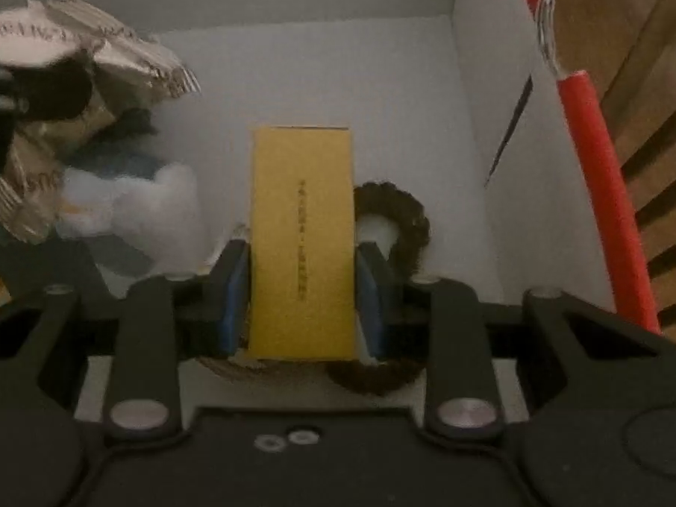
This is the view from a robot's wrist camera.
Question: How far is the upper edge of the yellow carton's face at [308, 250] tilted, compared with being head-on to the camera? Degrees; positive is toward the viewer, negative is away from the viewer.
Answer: -2

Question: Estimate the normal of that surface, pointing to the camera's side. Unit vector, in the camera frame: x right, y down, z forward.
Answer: x=0.05, y=-0.03, z=-1.00

